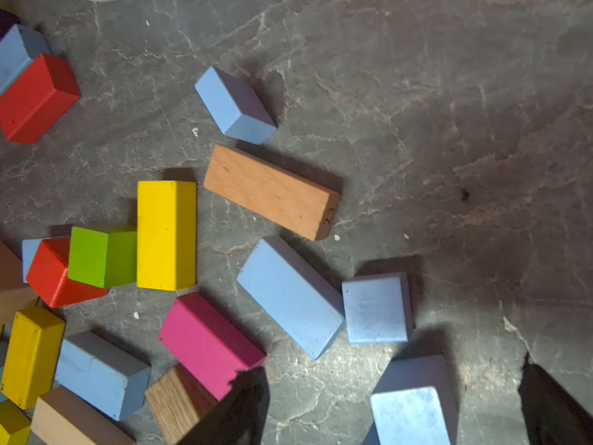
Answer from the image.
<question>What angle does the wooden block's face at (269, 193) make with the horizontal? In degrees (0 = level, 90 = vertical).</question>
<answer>2°</answer>
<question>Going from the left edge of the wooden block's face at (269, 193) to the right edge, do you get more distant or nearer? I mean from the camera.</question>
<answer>nearer</answer>
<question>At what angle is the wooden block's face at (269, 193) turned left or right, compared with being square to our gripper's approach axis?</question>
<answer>17° left</answer>
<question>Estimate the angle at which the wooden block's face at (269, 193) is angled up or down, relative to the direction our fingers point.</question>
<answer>24° up</answer>
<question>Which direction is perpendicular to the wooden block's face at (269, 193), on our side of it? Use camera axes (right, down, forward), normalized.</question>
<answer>x=-0.54, y=0.07, z=-0.84</answer>
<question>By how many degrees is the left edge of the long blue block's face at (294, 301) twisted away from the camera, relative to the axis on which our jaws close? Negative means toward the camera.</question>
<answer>16</answer>
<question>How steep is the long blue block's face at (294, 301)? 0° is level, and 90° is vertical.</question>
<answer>2°</answer>
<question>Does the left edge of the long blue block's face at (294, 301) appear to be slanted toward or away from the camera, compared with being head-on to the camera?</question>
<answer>away</answer>
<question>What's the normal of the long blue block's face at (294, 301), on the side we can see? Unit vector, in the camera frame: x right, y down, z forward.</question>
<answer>x=-0.55, y=0.06, z=-0.84</answer>
